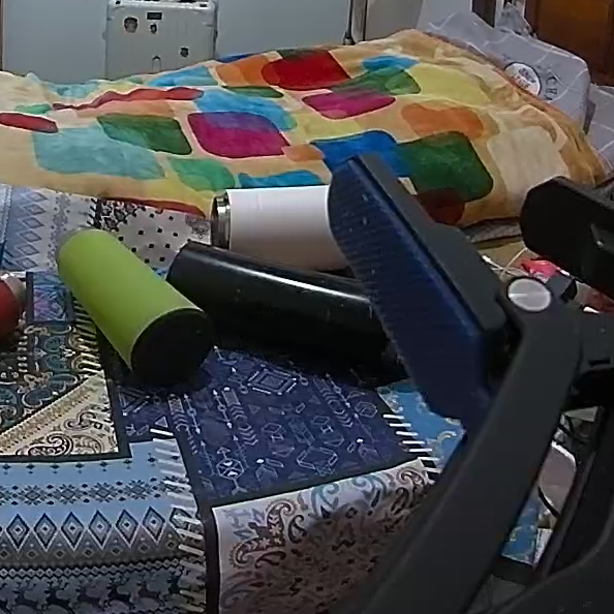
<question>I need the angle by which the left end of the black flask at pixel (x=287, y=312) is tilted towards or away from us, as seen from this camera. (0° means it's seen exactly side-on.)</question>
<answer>14° away</answer>
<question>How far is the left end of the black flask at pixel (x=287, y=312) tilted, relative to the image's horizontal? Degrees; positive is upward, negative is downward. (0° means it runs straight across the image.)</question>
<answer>19</answer>
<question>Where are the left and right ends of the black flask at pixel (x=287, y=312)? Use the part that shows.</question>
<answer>(x=168, y=267) and (x=408, y=350)</answer>
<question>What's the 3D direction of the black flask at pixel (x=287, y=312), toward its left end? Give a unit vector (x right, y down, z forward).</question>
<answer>x=-0.92, y=-0.35, z=0.20</answer>
